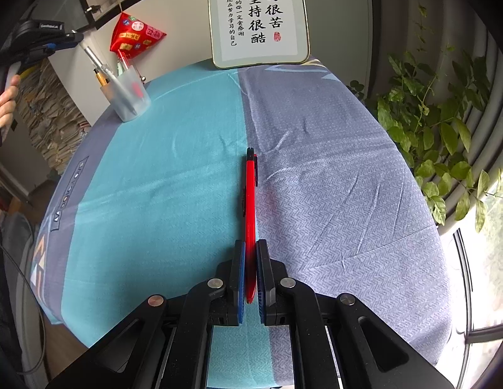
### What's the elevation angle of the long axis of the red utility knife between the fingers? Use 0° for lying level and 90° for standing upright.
3 deg

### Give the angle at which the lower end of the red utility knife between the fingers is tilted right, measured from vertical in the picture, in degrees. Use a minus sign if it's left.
0

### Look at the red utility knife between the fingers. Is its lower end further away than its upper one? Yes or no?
no

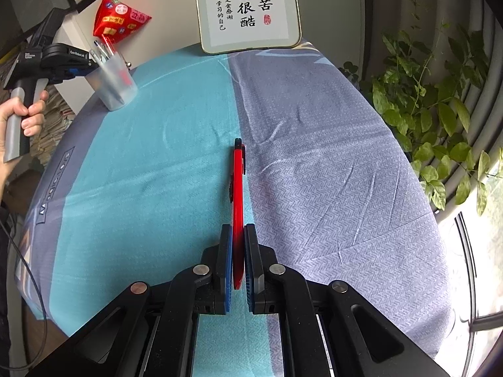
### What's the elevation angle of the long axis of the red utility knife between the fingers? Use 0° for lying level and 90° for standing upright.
7 deg

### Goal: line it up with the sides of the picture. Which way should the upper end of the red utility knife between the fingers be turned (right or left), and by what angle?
0 deg

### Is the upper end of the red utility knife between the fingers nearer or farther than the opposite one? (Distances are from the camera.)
farther

